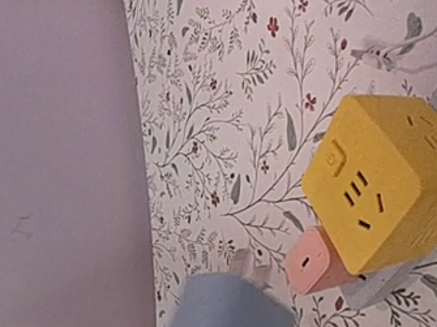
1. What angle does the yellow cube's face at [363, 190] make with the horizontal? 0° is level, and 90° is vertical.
1 degree
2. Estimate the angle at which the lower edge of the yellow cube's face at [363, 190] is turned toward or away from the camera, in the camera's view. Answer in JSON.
{"direction": "away", "degrees": 7}
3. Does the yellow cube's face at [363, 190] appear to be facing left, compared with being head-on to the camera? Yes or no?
Yes
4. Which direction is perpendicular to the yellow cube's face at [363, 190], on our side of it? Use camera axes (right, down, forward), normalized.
(-0.88, 0.06, -0.48)
